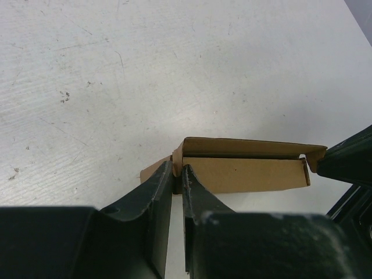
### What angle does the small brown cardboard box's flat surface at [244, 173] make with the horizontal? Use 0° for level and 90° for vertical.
9°

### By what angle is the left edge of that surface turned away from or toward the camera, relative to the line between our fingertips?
25° toward the camera

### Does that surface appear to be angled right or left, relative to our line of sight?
Right

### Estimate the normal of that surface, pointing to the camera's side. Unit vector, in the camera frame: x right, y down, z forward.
x=0.41, y=-0.12, z=-0.90

